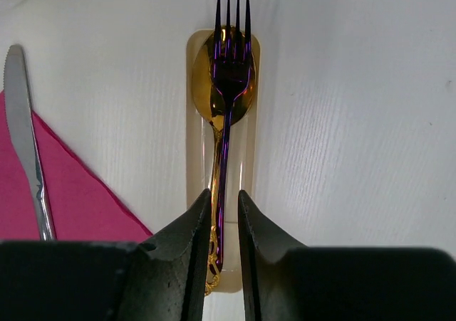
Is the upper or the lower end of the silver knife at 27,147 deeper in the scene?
Lower.
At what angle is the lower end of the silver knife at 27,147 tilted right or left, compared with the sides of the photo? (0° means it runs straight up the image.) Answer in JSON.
{"direction": "right", "degrees": 13}
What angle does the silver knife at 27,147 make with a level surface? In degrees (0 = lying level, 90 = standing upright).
1 degree.
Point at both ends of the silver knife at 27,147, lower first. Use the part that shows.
48,240 and 4,44
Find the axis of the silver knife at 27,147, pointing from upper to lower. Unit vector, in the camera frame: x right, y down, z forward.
x=-0.01, y=0.95, z=0.30
